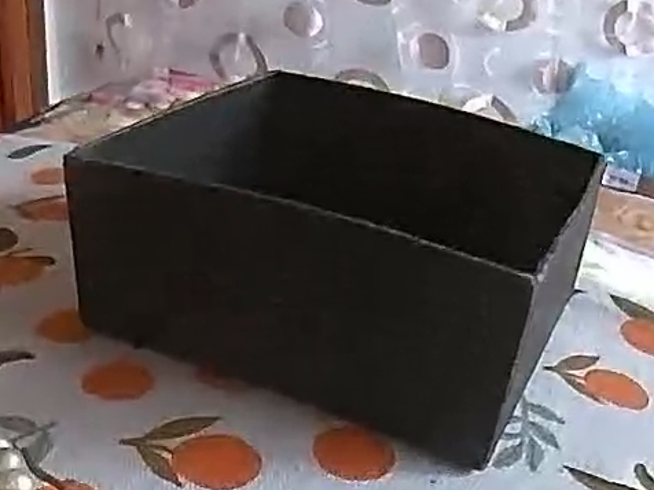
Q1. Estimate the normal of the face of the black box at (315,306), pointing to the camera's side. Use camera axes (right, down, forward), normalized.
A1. [-0.41, 0.36, -0.84]

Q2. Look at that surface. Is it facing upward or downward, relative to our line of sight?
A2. Downward.

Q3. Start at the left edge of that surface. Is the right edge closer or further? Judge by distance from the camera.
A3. Closer.

